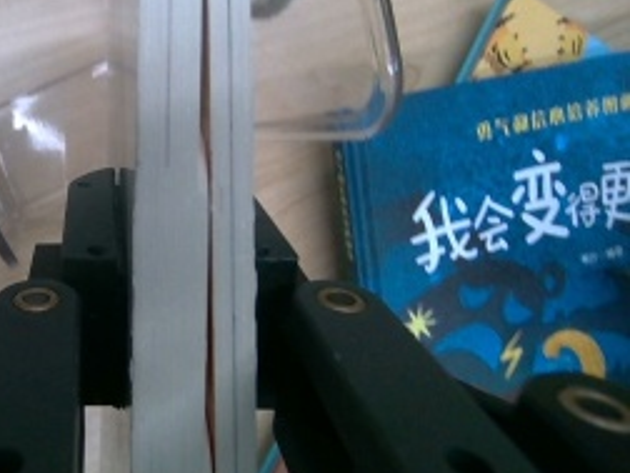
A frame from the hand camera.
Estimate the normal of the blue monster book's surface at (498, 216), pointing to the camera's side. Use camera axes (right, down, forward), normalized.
[0.51, 0.15, -0.85]
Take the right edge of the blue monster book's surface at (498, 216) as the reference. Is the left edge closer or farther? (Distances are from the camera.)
closer
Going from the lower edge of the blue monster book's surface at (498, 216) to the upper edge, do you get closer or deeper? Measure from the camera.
closer
